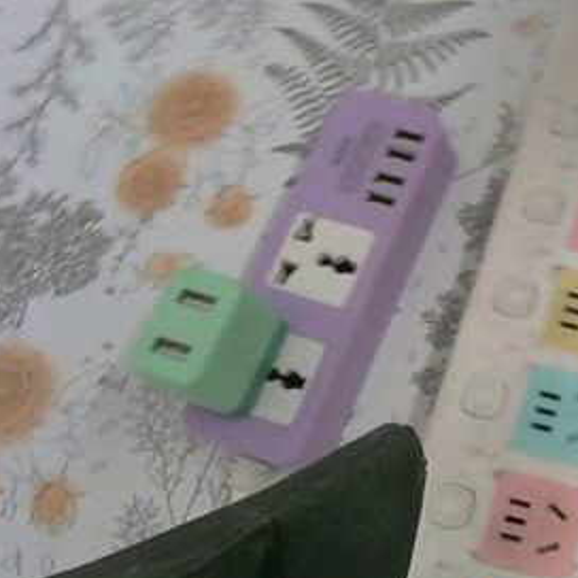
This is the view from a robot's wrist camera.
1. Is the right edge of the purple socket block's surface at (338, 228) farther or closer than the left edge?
closer
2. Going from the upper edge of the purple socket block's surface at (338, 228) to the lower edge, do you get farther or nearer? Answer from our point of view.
nearer
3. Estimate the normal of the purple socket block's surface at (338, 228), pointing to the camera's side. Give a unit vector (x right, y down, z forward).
(-0.33, -0.36, -0.87)
